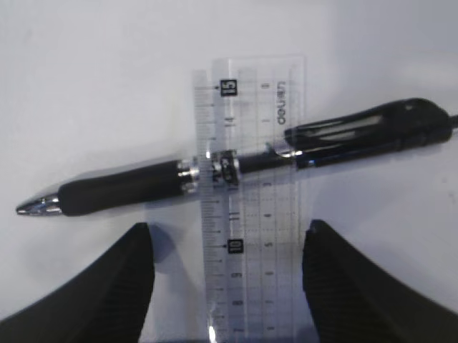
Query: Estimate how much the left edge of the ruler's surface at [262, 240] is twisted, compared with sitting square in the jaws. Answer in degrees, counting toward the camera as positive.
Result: 9
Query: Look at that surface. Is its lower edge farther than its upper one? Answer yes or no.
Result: Yes
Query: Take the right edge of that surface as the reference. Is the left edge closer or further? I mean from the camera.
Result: Closer
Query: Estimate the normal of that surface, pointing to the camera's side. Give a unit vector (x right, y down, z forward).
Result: [0.18, 0.21, -0.96]
